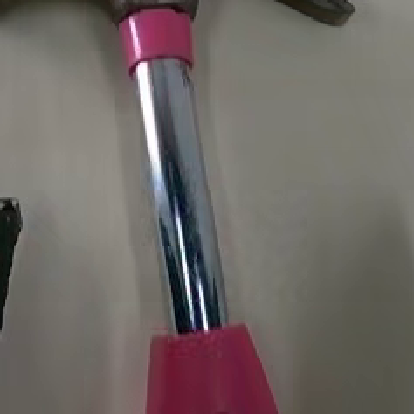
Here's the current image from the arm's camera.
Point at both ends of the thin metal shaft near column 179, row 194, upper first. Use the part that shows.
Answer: column 161, row 59 and column 198, row 330
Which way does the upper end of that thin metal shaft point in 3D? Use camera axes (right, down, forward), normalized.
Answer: [-0.14, -0.98, 0.16]
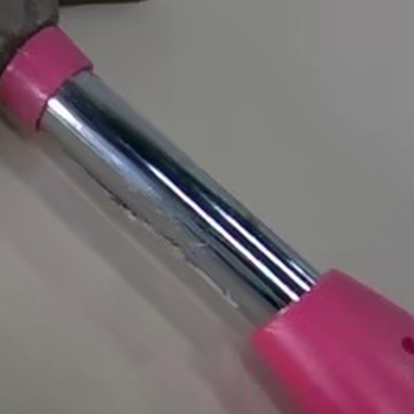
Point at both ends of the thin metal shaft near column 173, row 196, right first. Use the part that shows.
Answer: column 294, row 302 and column 56, row 94
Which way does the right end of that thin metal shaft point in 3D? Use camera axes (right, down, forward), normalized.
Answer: [0.72, 0.68, -0.15]
